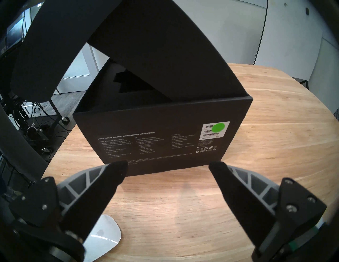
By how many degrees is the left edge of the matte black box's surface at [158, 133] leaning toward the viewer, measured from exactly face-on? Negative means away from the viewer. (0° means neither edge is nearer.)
9
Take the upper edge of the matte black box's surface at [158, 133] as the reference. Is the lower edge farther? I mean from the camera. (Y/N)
Y
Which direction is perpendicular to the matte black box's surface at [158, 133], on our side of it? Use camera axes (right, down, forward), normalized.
[0.16, 0.72, -0.68]
